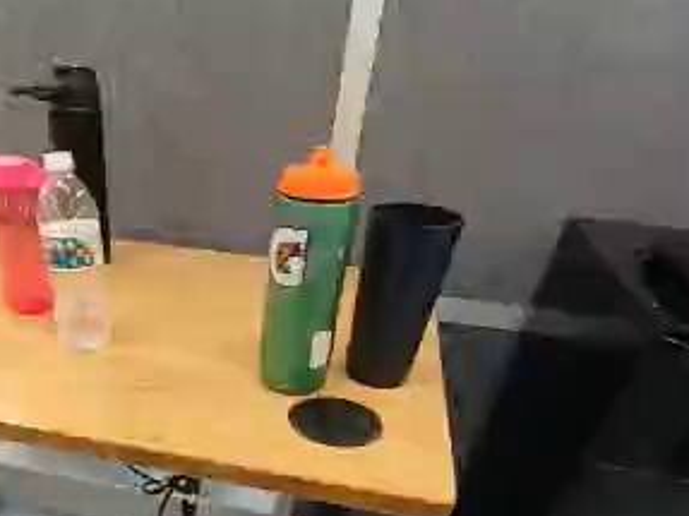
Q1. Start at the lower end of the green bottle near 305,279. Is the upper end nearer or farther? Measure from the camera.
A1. nearer

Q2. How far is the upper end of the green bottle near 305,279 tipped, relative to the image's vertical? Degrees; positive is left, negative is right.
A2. -10

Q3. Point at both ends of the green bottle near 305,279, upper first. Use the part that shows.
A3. 328,147 and 285,392

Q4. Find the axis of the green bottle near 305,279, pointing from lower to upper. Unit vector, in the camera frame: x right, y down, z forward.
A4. x=0.16, y=-0.95, z=-0.26

